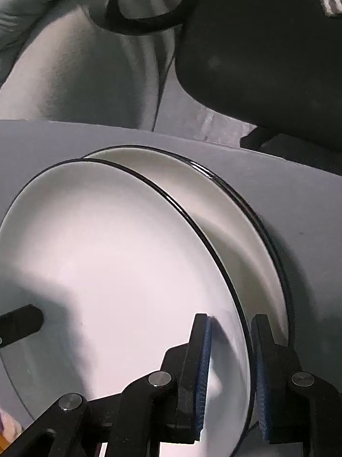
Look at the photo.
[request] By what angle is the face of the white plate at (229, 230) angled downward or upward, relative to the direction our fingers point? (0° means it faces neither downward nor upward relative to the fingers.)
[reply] up by 10°
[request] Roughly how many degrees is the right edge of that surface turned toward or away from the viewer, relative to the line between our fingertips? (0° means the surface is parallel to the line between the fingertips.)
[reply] toward by 16°
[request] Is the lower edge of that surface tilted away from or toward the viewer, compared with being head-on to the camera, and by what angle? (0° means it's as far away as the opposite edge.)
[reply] away by 1°
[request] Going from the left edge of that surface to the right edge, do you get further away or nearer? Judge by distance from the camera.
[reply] nearer
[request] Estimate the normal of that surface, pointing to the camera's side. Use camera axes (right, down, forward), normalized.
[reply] x=-0.46, y=0.01, z=-0.89
